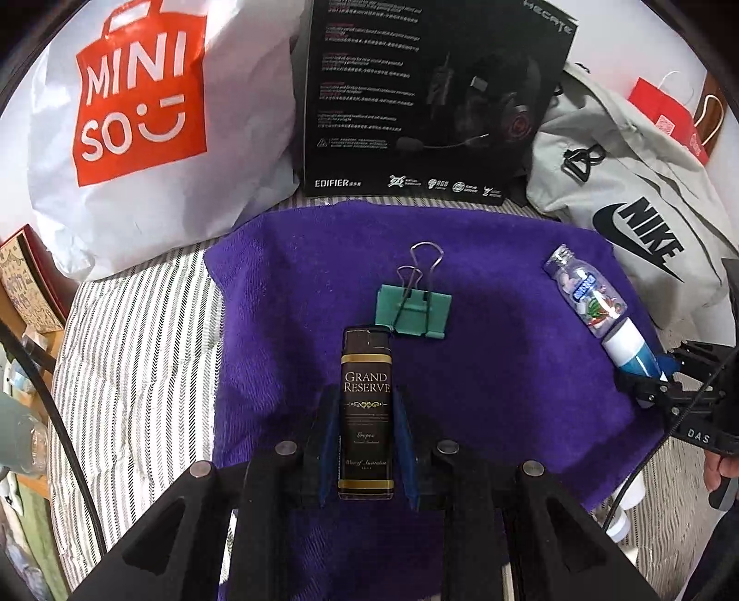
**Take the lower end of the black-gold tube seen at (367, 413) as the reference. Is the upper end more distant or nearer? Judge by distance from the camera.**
More distant

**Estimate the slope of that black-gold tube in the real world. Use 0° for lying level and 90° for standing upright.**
1°

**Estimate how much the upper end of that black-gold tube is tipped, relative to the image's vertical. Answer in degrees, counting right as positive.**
1

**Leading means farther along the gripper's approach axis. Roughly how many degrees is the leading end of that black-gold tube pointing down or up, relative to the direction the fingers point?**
45° up

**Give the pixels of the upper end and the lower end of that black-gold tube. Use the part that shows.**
(369, 326) and (365, 500)

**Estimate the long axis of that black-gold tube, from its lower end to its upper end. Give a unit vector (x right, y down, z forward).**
[0.02, -0.83, 0.56]

